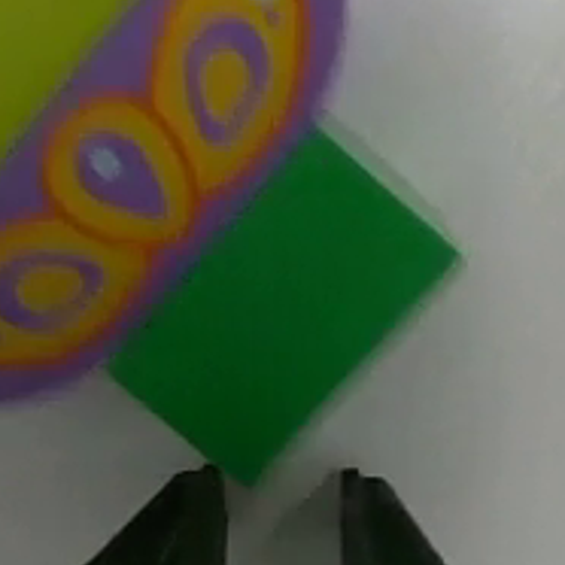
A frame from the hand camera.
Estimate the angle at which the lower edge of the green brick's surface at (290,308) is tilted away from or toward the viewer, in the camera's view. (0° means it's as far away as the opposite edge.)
Away by 15°.
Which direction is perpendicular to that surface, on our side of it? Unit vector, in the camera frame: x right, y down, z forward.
x=0.00, y=0.24, z=-0.97
